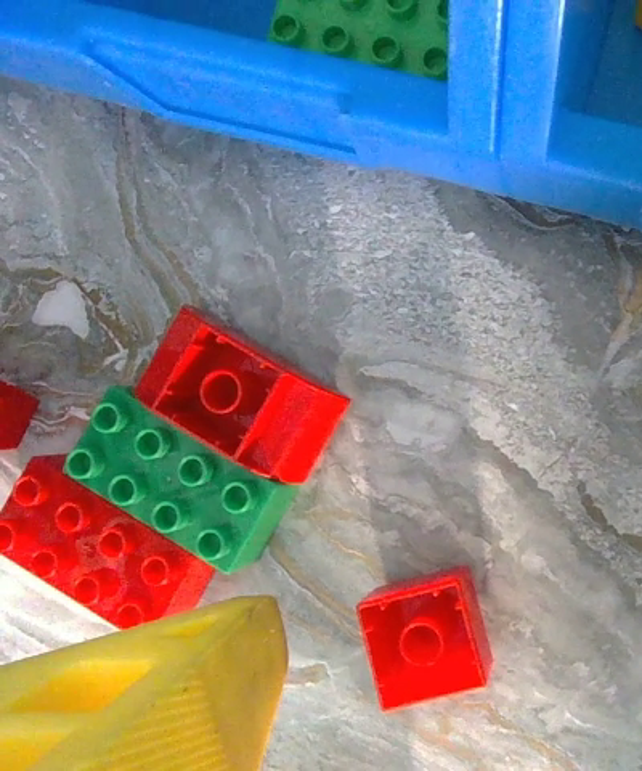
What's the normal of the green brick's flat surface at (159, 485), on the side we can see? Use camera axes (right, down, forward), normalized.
(-0.36, -0.05, -0.93)
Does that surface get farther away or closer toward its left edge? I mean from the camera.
Farther away
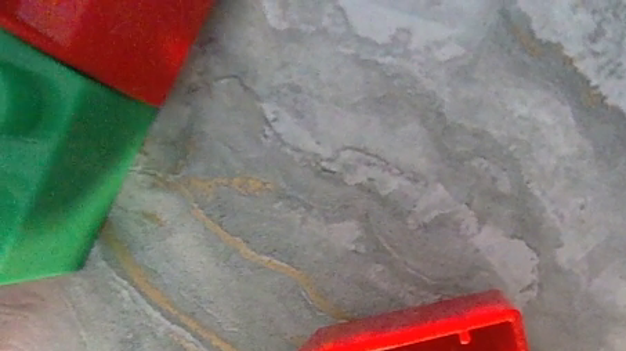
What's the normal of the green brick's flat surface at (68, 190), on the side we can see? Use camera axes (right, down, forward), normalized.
(0.83, 0.51, -0.23)
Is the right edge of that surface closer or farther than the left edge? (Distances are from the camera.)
Farther
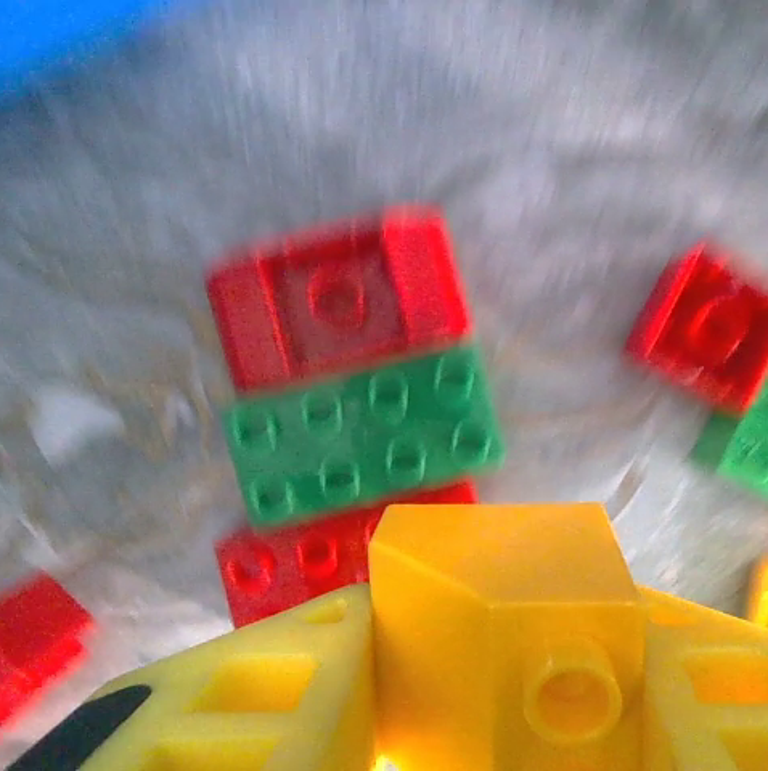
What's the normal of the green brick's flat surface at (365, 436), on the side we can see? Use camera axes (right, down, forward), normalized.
(-0.05, 0.03, -1.00)
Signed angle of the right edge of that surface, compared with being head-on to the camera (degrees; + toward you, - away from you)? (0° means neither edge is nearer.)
4
